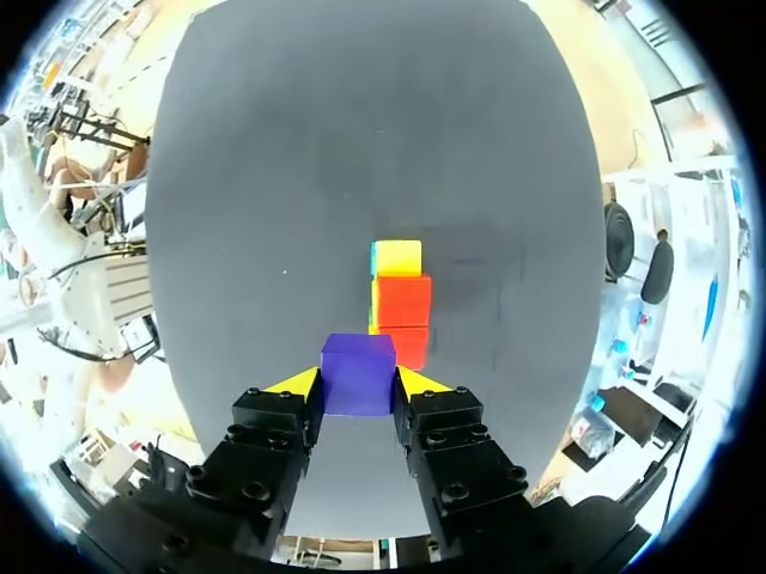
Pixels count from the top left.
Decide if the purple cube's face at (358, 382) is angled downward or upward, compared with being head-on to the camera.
downward

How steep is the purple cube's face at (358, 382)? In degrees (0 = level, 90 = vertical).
2 degrees

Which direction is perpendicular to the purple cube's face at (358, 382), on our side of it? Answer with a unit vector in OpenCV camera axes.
(0.05, 0.21, -0.98)

